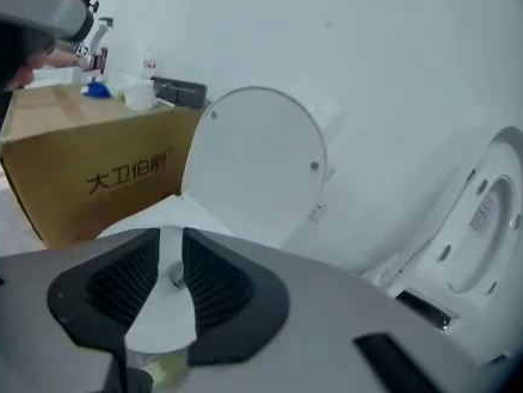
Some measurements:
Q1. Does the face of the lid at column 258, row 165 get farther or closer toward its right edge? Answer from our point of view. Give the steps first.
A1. Normal (right, down, forward): x=-0.39, y=0.37, z=-0.84
Result: closer

